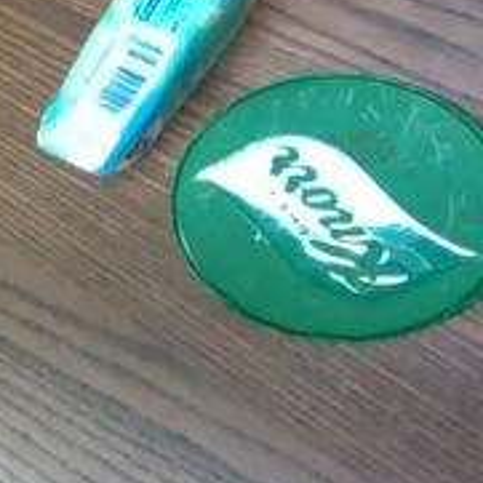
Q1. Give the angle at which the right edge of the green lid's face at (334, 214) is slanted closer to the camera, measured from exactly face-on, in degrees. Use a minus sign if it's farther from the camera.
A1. 6

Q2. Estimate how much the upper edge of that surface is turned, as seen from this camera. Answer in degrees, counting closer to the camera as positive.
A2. 0

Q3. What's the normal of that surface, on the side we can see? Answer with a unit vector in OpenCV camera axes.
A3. x=-0.18, y=0.03, z=-0.98

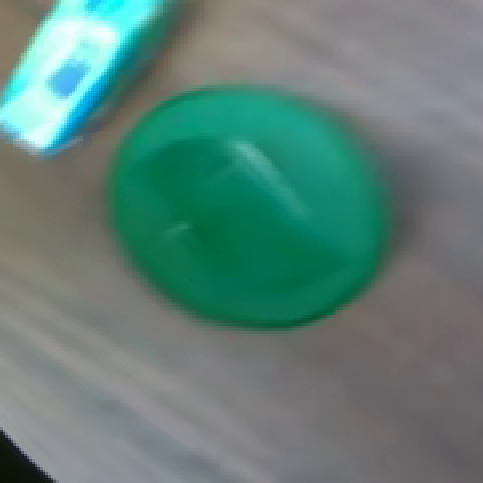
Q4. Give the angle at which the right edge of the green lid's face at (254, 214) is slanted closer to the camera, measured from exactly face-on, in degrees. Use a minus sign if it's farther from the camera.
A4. 7

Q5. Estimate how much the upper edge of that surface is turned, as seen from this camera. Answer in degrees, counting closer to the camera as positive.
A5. 3

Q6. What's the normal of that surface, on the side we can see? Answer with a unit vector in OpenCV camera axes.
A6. x=-0.14, y=0.08, z=-0.99

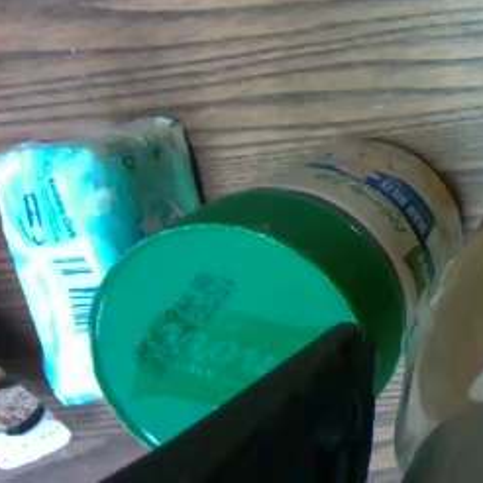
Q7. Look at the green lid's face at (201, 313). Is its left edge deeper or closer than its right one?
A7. Deeper

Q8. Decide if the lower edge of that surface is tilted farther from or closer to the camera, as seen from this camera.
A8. Farther

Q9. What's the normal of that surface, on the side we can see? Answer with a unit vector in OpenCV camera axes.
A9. x=-0.50, y=0.35, z=-0.79

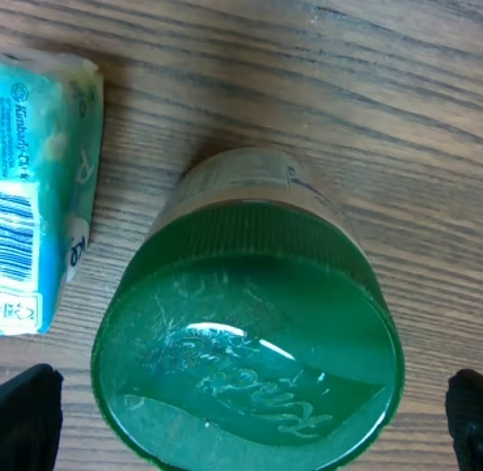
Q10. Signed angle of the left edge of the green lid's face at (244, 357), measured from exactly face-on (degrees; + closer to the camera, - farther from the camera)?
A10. -1

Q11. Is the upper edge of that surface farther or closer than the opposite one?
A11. Closer

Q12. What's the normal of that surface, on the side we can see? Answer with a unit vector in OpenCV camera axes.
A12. x=-0.02, y=0.40, z=-0.92

